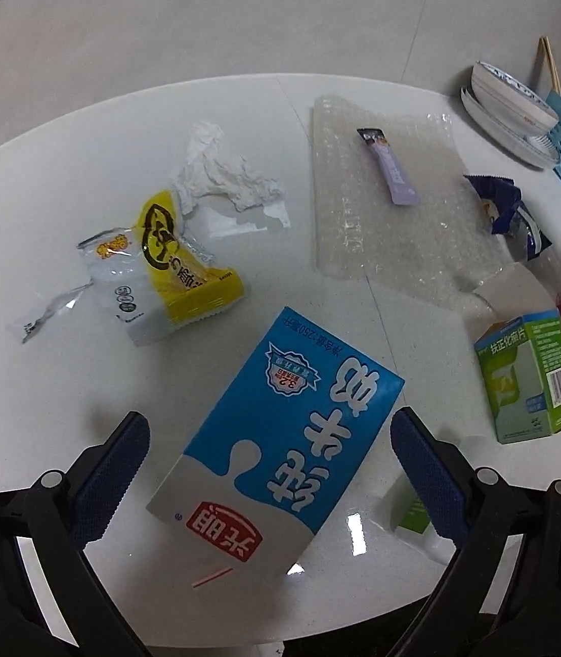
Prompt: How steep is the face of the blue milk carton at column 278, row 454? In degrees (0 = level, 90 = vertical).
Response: 2 degrees

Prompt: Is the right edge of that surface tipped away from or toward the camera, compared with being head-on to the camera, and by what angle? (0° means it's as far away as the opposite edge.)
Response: 4 degrees away from the camera

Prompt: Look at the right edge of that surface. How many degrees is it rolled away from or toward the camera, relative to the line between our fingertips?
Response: 2 degrees away from the camera

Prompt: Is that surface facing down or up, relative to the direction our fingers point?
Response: Up

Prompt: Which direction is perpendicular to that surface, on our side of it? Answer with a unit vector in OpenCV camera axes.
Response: (0.08, -0.34, -0.94)

